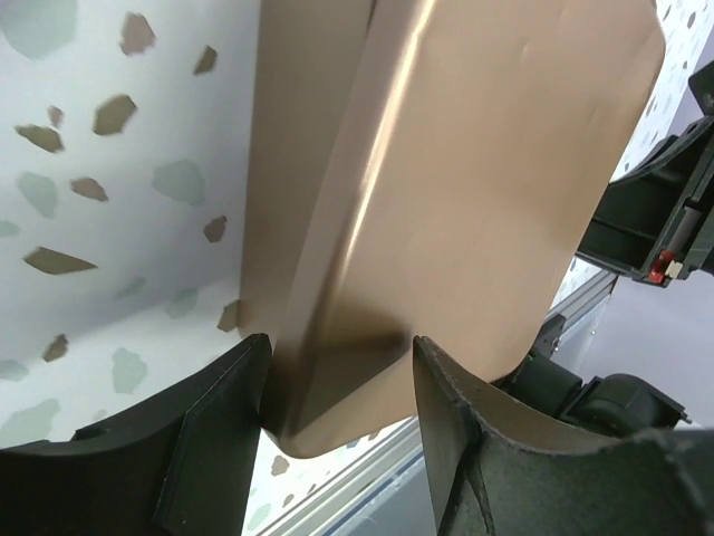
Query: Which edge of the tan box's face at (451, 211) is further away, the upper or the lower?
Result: lower
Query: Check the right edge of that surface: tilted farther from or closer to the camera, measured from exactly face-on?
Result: farther
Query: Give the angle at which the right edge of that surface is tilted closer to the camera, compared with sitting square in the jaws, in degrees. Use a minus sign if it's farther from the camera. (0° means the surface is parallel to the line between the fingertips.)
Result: -40
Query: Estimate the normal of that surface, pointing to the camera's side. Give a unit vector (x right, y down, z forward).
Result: x=0.65, y=0.41, z=-0.65
